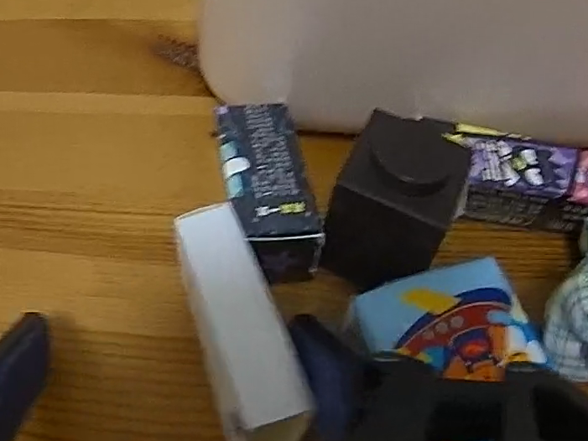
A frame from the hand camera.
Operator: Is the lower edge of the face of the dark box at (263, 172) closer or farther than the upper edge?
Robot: Closer
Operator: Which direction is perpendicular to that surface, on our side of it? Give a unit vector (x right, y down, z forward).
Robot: (0.02, -0.57, -0.82)
